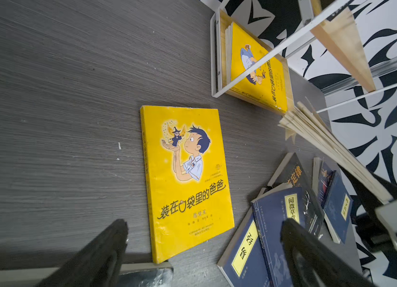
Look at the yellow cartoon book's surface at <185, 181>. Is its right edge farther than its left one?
yes

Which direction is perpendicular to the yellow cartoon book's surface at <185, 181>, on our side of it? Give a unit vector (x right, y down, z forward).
x=0.50, y=-0.18, z=-0.85

